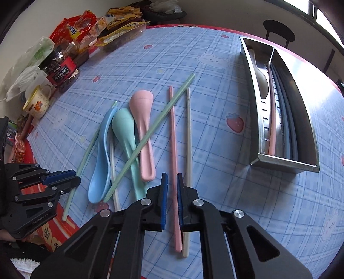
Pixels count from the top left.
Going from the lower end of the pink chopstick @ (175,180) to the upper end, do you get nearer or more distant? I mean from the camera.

More distant.

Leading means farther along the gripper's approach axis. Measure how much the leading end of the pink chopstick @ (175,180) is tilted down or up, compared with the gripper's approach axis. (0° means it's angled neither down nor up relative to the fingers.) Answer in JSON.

{"direction": "up", "degrees": 52}

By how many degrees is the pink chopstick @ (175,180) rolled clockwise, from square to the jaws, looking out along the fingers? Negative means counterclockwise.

-2

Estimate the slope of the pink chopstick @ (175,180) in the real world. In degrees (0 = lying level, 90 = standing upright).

1°.

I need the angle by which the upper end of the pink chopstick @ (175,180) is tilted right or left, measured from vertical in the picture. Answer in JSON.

{"direction": "left", "degrees": 2}

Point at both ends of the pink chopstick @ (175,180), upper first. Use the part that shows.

(172,106) and (177,252)

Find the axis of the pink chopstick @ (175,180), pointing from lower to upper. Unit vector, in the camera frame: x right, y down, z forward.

(-0.03, -0.91, 0.42)

